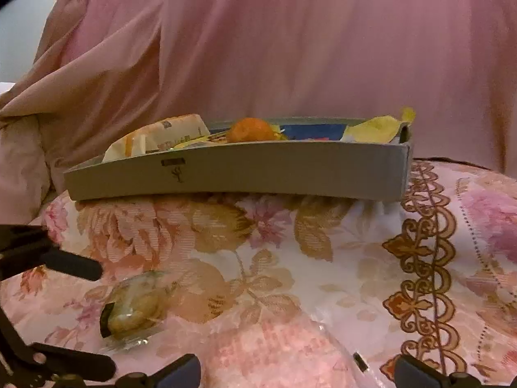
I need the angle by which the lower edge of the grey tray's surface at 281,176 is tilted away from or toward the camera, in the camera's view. Away by 23°.
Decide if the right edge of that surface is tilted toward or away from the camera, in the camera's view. Toward.
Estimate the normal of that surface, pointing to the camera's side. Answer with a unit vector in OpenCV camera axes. x=-0.38, y=0.42, z=-0.82
